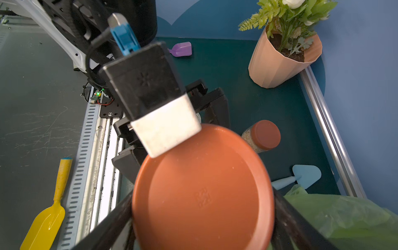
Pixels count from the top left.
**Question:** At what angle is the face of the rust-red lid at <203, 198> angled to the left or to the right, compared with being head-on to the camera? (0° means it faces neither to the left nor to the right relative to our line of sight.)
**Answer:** 1° to the left

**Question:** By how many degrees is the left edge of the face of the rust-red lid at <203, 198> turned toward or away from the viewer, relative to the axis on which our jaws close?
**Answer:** 3° away from the viewer

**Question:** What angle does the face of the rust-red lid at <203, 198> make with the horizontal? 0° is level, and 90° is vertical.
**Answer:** 11°

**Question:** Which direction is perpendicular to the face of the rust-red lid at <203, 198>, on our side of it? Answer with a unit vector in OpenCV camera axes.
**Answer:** (-0.05, -0.27, -0.96)

